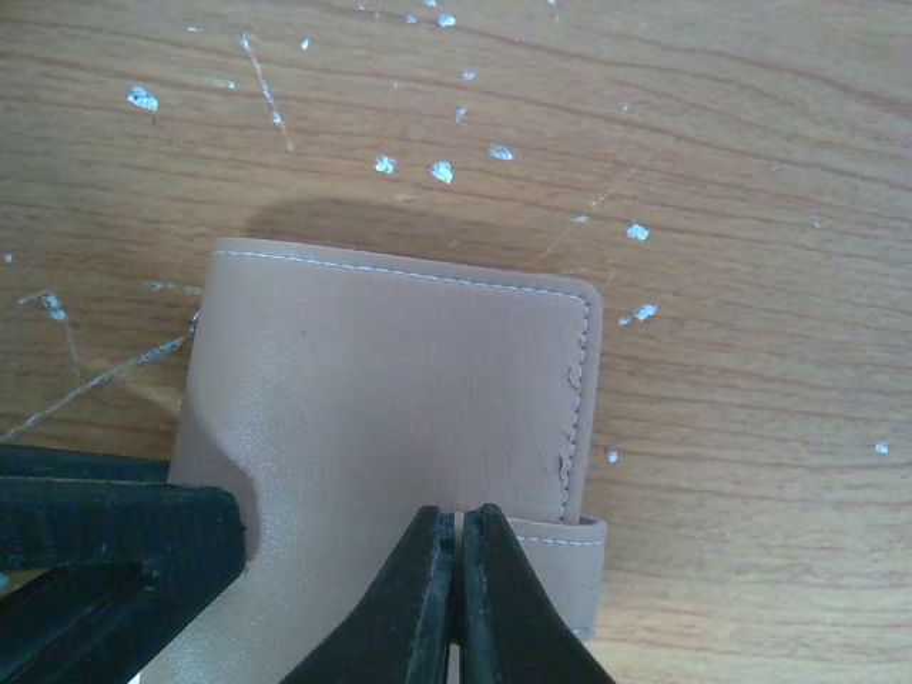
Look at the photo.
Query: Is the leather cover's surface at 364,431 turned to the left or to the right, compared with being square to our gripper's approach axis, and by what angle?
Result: 8 degrees to the right
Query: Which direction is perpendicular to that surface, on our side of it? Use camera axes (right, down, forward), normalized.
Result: x=0.10, y=-0.01, z=-1.00
